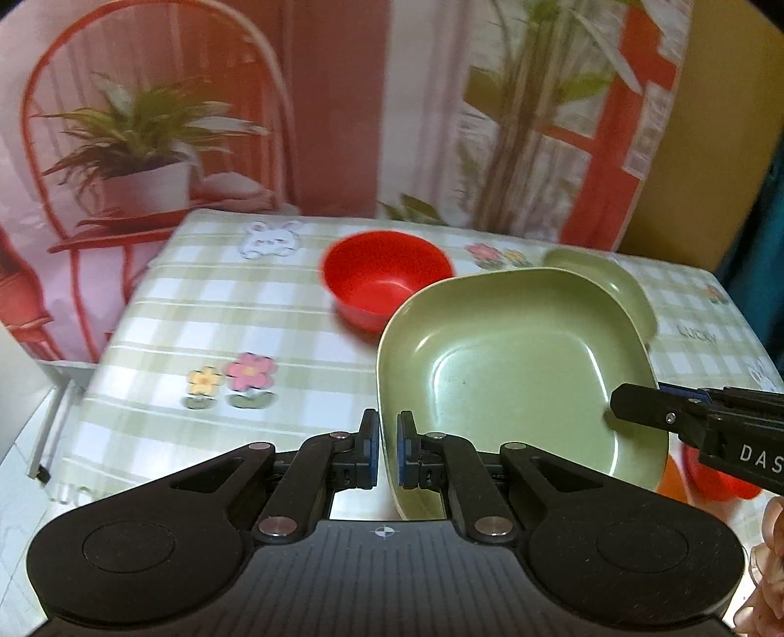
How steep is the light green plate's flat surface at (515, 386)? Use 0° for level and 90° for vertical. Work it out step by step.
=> Normal (right, down, forward): x=-0.03, y=-0.46, z=-0.89
Up: x=0.09, y=-0.70, z=-0.71
Result: 19 degrees.
